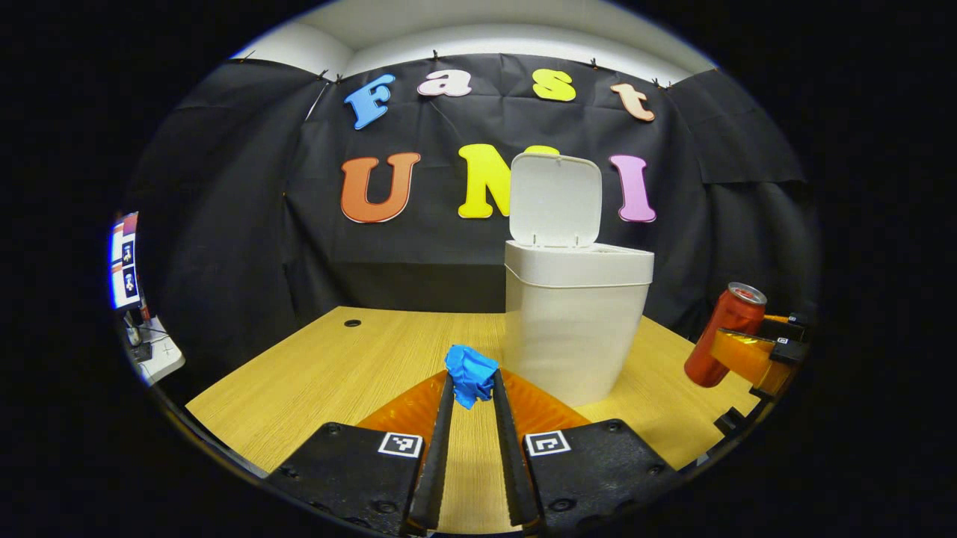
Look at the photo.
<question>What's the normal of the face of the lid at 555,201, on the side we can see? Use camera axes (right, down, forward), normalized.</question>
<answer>[0.04, 0.23, -0.97]</answer>
